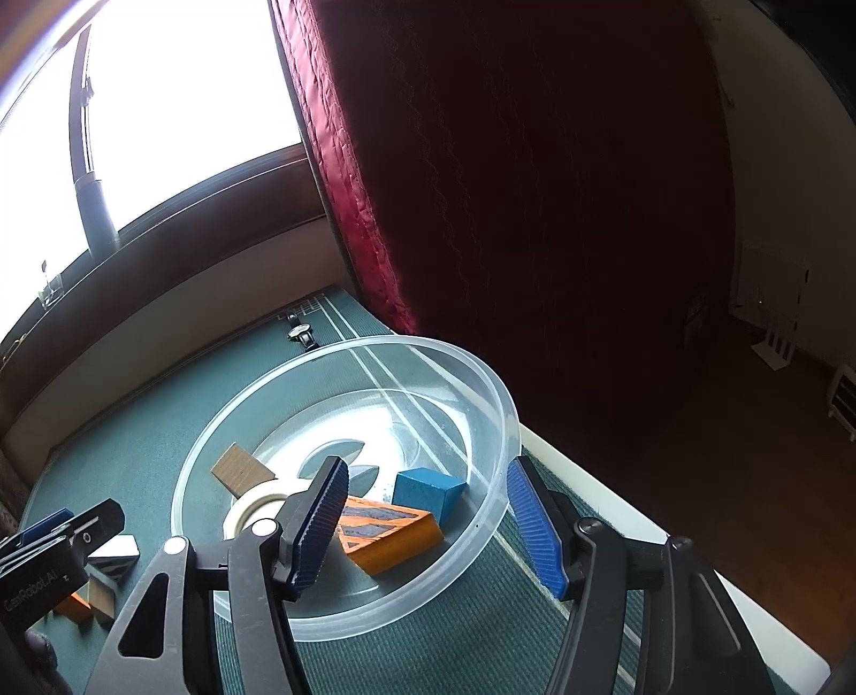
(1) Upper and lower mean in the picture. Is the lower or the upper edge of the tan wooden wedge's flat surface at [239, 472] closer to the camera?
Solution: Lower.
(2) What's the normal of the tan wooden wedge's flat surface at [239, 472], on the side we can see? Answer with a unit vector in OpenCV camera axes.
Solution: x=0.39, y=-0.63, z=-0.67
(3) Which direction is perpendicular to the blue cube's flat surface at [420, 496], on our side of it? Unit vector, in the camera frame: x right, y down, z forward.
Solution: x=-0.40, y=-0.33, z=-0.86
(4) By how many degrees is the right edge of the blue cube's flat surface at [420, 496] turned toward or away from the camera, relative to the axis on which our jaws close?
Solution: 23° toward.
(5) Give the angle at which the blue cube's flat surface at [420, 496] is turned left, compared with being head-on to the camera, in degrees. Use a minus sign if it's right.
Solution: 25
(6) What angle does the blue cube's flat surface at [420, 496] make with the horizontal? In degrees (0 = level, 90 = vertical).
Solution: 38°.
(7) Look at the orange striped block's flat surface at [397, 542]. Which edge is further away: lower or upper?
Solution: Lower.
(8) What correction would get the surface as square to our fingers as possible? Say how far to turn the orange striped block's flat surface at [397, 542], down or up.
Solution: Turn it 12° up.
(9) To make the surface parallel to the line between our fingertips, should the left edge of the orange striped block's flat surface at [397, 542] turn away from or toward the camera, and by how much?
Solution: Turn it 26° away from the camera.
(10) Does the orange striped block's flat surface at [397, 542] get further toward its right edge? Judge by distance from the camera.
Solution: Yes.
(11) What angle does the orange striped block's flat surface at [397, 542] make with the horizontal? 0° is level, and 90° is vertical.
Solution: 87°.
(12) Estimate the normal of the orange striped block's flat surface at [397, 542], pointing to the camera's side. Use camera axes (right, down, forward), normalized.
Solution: x=0.43, y=0.33, z=-0.84
